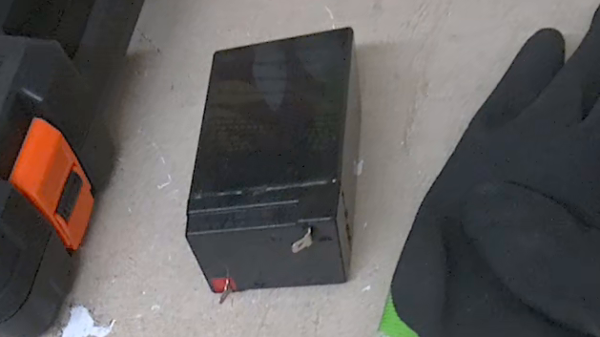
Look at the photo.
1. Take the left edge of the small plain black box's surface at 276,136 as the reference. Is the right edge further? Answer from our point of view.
no
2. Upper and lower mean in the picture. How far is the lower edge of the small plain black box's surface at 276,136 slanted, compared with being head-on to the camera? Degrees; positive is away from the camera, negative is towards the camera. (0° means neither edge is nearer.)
-45
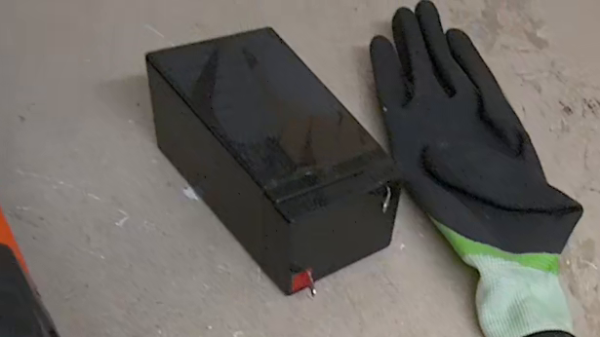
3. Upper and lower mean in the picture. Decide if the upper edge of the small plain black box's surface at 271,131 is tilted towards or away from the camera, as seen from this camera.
away
